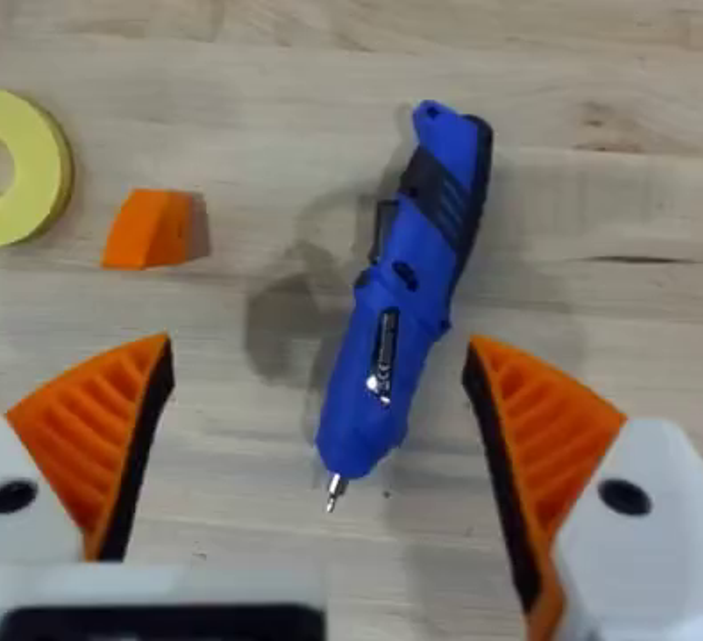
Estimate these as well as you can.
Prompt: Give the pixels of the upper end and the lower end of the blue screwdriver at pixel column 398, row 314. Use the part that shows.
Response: column 469, row 111 and column 329, row 512

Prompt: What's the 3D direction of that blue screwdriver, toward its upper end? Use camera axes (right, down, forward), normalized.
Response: x=0.32, y=-0.94, z=-0.08

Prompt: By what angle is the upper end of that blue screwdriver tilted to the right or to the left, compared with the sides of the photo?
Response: 19 degrees right

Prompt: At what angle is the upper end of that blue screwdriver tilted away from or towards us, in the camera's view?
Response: 3 degrees towards

